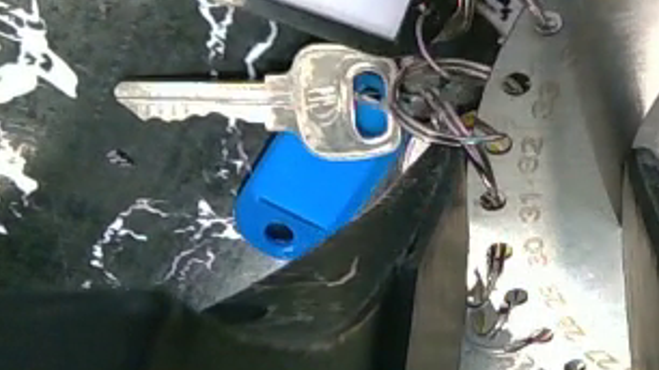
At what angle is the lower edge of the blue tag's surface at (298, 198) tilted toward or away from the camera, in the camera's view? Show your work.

Normal (right, down, forward): x=-0.15, y=0.55, z=-0.82
Result: Away by 35 deg.

